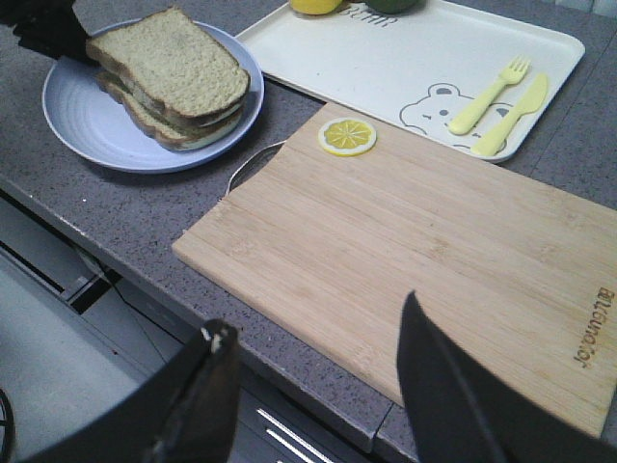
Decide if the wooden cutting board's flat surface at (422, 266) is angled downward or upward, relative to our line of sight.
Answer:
upward
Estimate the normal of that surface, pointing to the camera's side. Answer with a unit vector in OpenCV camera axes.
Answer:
[-0.05, -0.63, -0.78]
